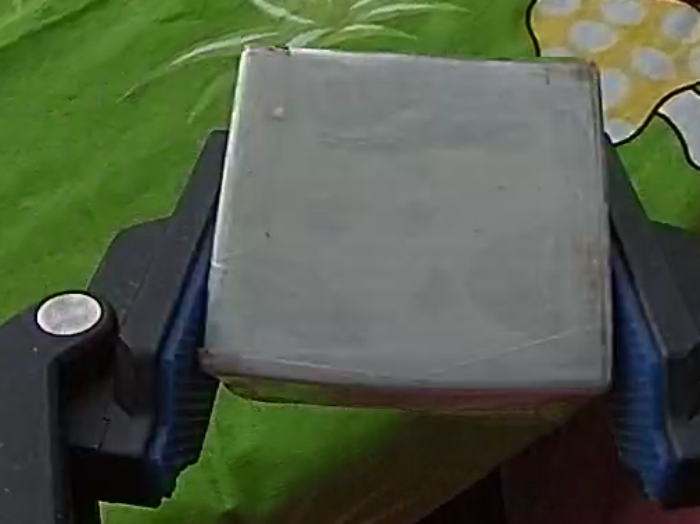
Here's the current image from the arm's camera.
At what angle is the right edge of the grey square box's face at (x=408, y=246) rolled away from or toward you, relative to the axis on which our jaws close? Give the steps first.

Normal (right, down, forward): x=-0.03, y=-0.25, z=-0.97
Line between the fingertips: x=1.00, y=0.01, z=-0.05
Result: away from me by 1°

